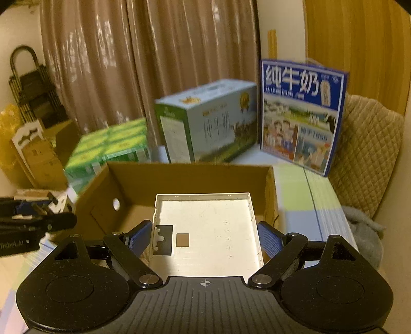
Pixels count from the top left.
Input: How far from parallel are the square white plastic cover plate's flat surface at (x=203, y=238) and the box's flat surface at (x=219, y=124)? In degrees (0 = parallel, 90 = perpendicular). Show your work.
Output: Normal (right, down, forward): (0.01, -0.71, -0.70)
Other normal: (0.70, 0.34, -0.62)
Result: 78°.
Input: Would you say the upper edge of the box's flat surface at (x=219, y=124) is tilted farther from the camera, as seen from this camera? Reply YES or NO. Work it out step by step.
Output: Normal (right, down, forward): (0.70, 0.34, -0.62)
Result: NO
